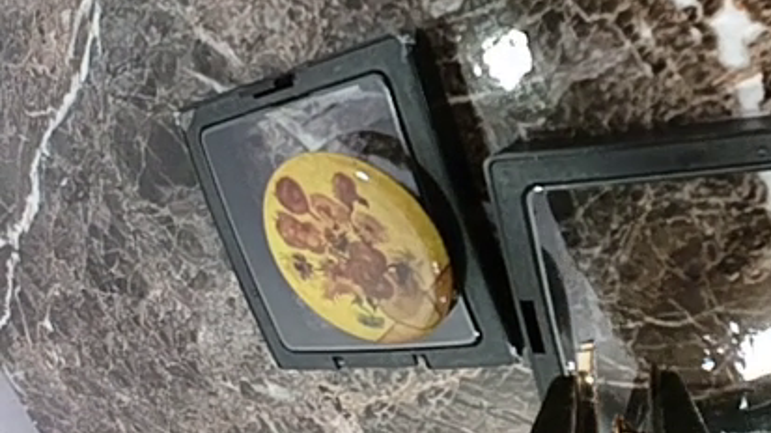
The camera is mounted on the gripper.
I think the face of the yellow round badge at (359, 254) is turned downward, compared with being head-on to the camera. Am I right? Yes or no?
Yes.
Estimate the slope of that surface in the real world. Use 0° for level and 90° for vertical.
6°.
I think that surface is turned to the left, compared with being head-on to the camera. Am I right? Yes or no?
Yes.
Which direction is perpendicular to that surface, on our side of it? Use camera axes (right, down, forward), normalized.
(-0.48, 0.46, -0.75)
